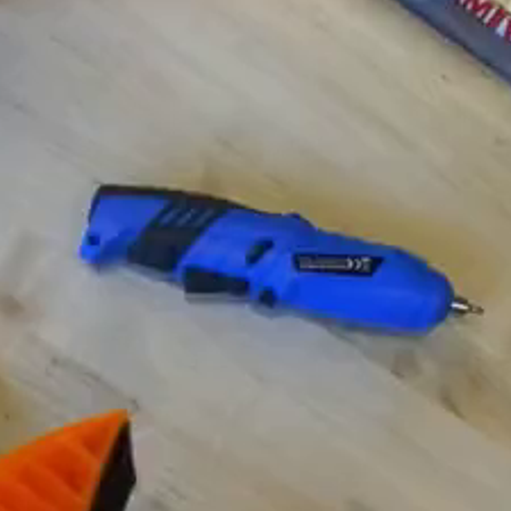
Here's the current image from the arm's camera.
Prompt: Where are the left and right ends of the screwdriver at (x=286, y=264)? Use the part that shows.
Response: (x=87, y=213) and (x=479, y=314)

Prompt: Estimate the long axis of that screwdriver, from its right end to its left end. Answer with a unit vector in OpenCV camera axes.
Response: x=-0.97, y=-0.24, z=-0.07

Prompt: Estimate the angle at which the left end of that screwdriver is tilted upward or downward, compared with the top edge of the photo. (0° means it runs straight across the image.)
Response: Upward by 15°.

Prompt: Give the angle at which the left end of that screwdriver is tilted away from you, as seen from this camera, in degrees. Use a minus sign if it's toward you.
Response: -7

